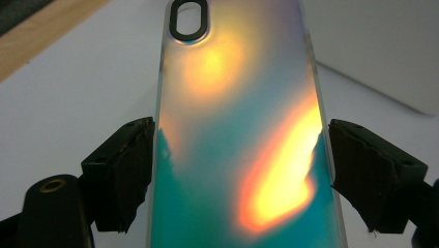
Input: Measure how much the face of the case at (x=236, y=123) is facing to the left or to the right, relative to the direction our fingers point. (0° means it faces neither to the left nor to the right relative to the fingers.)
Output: To the left by 2 deg.
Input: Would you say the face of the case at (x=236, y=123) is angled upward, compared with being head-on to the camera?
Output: Yes.
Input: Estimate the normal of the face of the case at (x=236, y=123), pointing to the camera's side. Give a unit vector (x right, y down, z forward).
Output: x=-0.03, y=-0.35, z=-0.94
